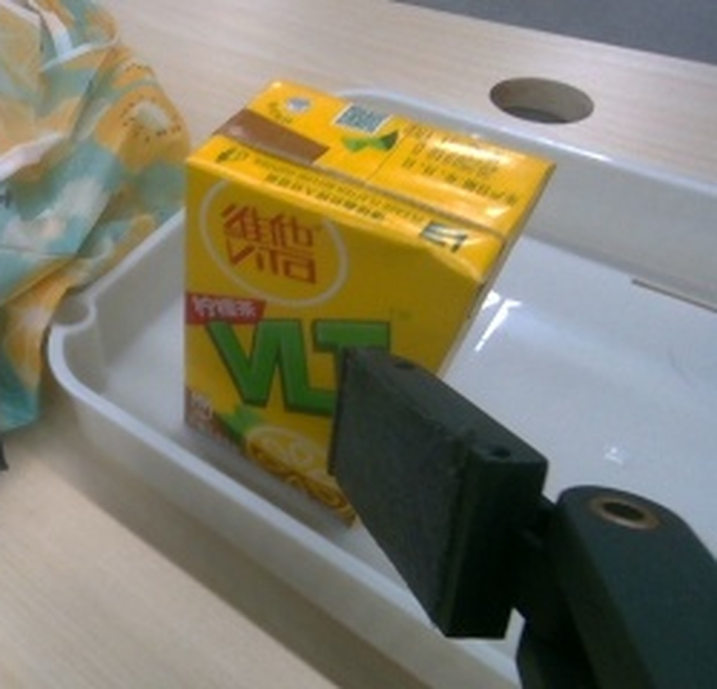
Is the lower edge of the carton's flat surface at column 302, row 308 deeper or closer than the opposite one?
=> Deeper.
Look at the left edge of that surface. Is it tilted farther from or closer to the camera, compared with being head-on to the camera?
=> Farther.
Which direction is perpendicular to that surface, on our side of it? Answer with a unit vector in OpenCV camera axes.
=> [-0.38, 0.63, -0.67]
